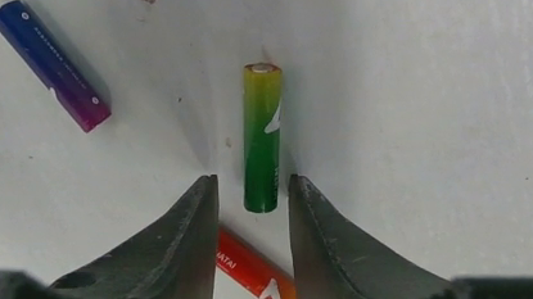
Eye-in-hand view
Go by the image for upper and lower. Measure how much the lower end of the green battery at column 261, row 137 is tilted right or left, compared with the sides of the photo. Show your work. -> Ends: lower column 260, row 212; upper column 263, row 63
Result: left by 1°
